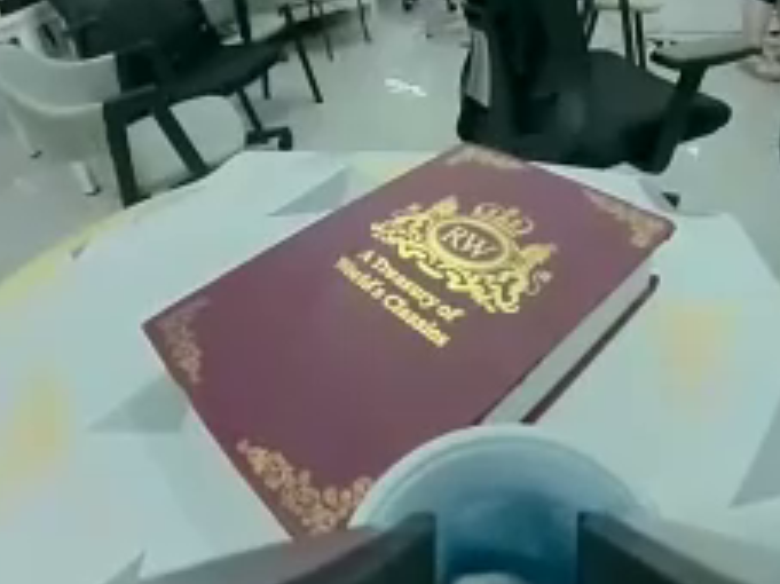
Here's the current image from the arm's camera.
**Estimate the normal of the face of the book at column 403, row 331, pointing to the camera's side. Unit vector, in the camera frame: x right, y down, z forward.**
x=-0.15, y=-0.73, z=-0.67

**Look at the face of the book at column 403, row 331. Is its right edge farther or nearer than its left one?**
Nearer

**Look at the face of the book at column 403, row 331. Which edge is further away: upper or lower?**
The upper edge

